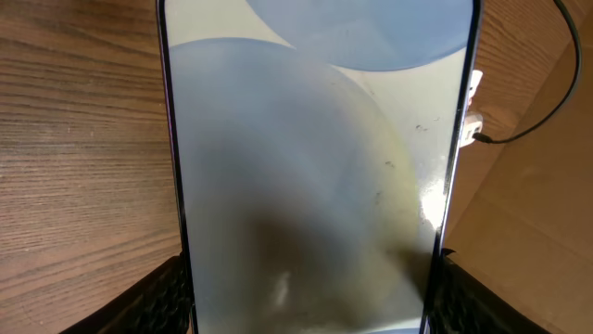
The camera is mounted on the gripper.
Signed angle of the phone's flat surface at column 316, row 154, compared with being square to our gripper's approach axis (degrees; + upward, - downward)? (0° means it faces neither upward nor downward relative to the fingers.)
10
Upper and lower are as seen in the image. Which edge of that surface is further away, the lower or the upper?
the lower edge
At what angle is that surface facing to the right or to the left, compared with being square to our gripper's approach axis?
2 deg to the right
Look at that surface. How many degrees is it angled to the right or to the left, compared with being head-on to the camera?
6 deg to the right
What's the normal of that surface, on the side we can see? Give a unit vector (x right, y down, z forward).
(0.04, 0.28, -0.96)
